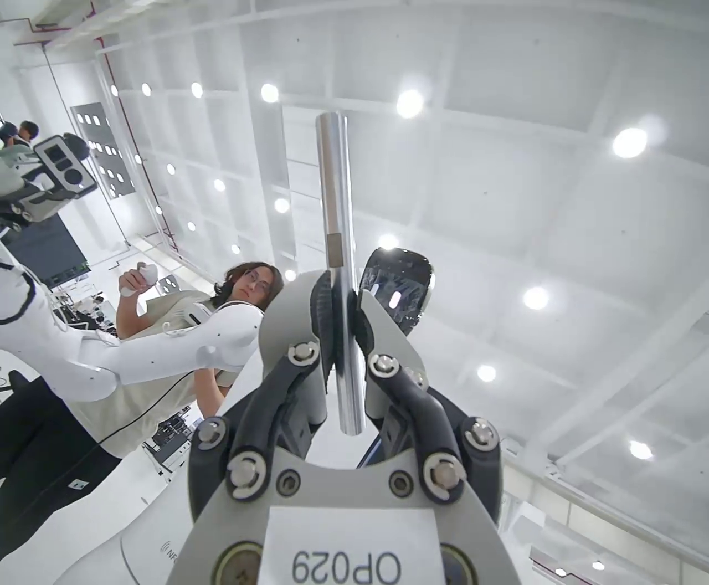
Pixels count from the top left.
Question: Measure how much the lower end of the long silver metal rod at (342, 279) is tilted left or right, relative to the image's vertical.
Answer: right by 5 degrees

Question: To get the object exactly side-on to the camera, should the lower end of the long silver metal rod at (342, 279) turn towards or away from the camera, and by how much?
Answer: turn it towards the camera by 7 degrees

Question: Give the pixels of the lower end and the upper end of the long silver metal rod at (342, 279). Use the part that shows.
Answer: (354, 435) and (328, 113)

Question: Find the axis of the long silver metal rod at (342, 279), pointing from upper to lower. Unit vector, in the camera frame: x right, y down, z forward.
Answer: (0.07, 0.99, 0.14)

